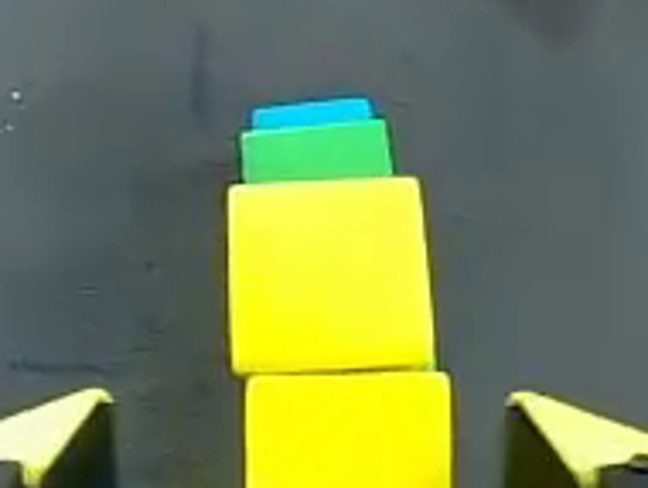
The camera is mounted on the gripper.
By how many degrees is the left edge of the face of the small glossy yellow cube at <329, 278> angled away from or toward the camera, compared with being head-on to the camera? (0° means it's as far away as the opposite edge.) 1° toward
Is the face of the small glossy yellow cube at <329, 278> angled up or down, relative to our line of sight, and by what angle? 8° up
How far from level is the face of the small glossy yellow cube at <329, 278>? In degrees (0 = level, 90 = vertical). 2°
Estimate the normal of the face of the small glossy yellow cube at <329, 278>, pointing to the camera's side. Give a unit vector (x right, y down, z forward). (0.02, -0.19, -0.98)
